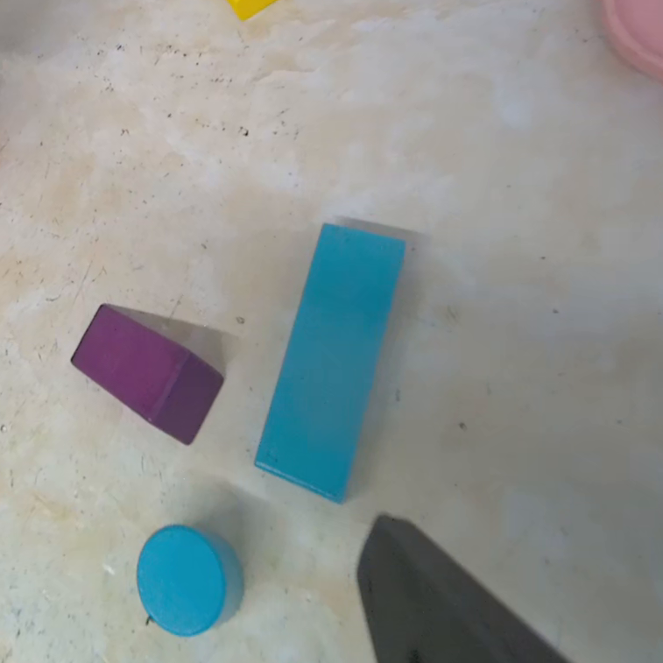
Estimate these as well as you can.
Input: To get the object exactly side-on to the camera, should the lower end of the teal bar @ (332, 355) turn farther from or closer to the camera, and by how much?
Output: Turn it farther from the camera by 12 degrees.
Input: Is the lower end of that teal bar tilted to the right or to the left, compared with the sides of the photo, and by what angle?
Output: Left by 15 degrees.
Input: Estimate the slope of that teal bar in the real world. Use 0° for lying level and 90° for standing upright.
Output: 1 degree.
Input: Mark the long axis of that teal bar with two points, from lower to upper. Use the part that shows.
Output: (298, 486) and (365, 229)
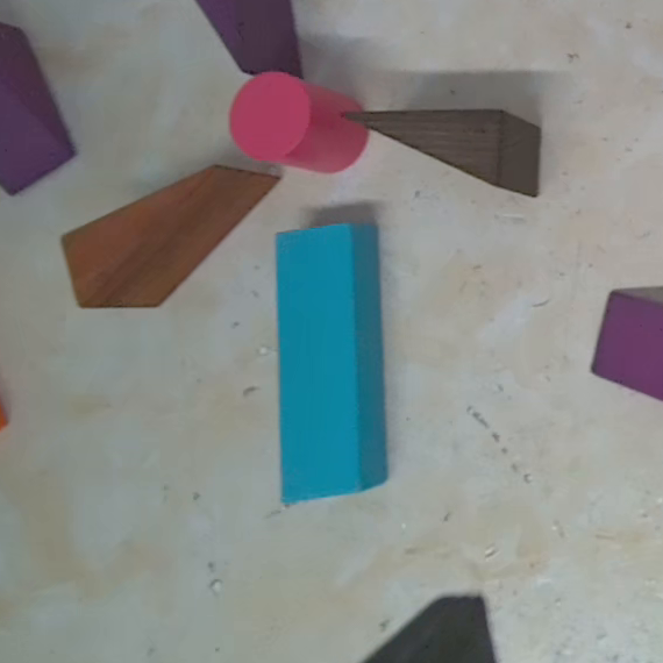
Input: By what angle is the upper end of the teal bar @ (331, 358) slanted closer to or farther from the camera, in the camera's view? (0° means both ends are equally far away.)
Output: Farther by 1 degree.
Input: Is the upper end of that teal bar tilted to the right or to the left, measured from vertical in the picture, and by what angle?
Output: Left by 2 degrees.
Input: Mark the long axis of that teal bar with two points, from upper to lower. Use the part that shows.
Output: (326, 226) and (336, 496)
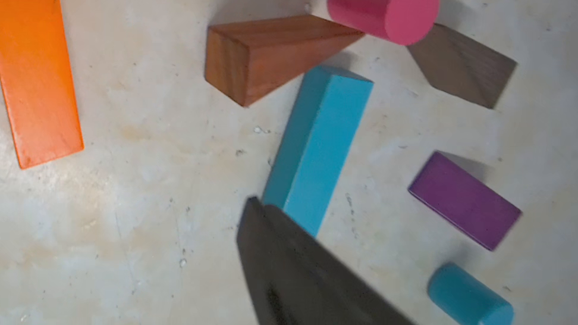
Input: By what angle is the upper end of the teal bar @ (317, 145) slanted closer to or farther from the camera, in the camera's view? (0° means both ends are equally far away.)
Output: Closer by 16 degrees.
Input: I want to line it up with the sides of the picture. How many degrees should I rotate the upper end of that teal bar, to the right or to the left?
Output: Turn it left by 19 degrees.
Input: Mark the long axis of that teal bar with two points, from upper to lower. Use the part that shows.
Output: (343, 70) and (290, 221)
